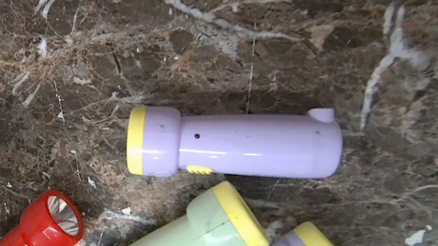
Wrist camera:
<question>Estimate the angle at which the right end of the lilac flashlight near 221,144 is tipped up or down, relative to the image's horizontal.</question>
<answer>down by 2°</answer>
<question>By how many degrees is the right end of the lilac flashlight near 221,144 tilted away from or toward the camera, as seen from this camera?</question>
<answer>away by 10°</answer>
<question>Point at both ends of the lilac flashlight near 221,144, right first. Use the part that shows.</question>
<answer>342,148 and 127,141</answer>
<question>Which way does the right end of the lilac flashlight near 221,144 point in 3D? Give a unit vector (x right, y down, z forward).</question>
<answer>(0.99, 0.04, 0.16)</answer>
